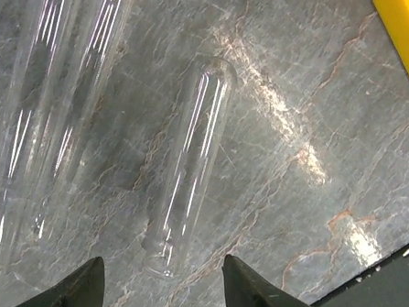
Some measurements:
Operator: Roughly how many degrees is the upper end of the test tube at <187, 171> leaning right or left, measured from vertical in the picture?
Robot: 14 deg right
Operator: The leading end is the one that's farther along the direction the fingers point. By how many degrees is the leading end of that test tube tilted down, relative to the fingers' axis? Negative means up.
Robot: -62
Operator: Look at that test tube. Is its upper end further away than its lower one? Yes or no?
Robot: no
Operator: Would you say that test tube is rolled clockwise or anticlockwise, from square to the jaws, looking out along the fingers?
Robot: clockwise
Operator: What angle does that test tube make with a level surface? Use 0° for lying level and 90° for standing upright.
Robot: 0 deg
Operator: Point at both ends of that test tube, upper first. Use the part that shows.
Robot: <217, 57> and <160, 277>
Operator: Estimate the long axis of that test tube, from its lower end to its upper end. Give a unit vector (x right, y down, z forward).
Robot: [0.25, -0.95, -0.18]
